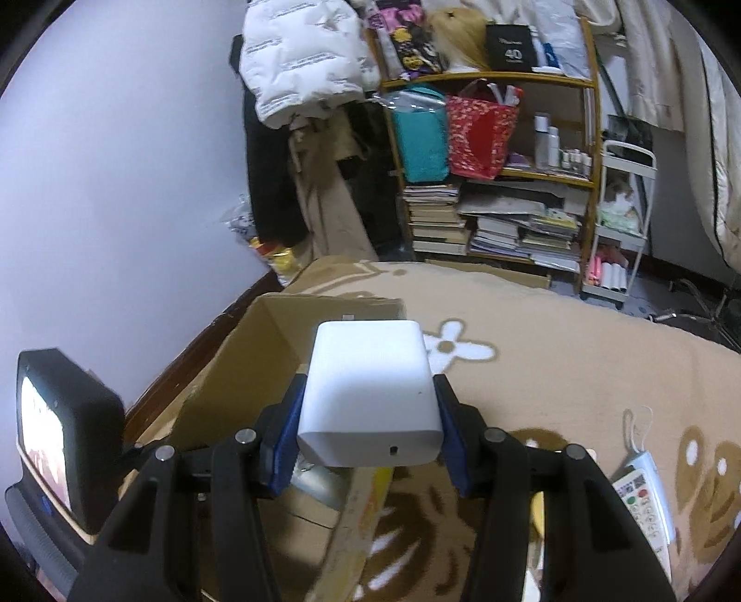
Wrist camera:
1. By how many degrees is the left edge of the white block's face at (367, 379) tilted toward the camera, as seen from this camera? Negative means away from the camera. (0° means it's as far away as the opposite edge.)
-4
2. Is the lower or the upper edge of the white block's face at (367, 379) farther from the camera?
Upper.
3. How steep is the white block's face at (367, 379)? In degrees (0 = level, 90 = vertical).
10°.
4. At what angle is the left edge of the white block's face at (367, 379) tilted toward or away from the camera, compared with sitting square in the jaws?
Away by 3°.
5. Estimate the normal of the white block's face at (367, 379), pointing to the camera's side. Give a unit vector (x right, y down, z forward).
x=-0.05, y=-0.72, z=-0.69
